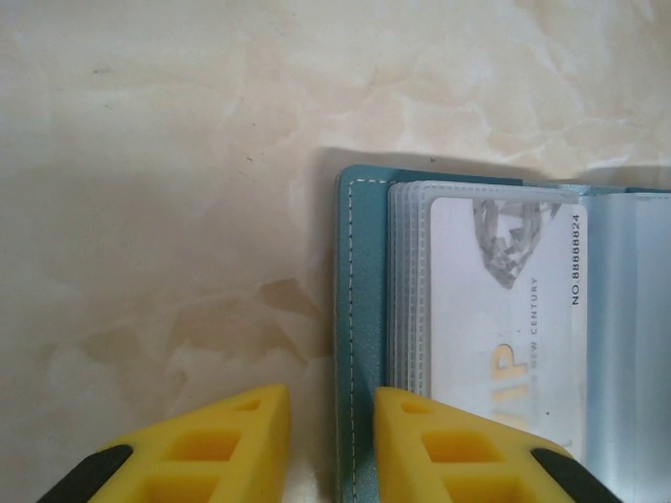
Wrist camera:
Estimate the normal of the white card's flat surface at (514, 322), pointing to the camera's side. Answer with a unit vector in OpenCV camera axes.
x=0.41, y=0.01, z=-0.91
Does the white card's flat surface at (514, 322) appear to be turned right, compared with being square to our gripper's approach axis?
yes
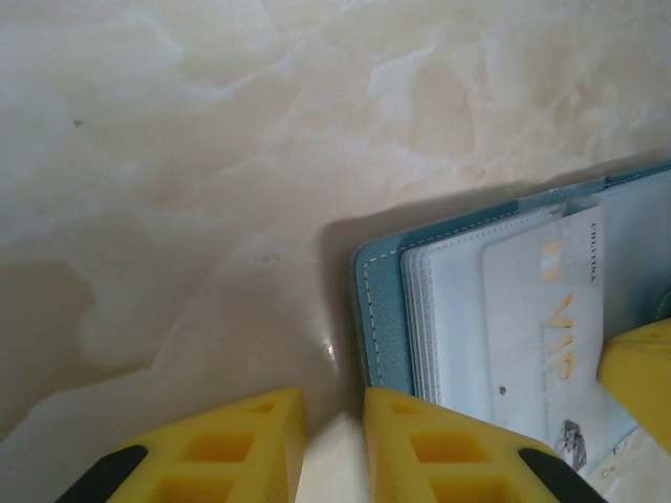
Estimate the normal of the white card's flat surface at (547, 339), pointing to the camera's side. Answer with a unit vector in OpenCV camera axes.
x=0.54, y=0.08, z=-0.84
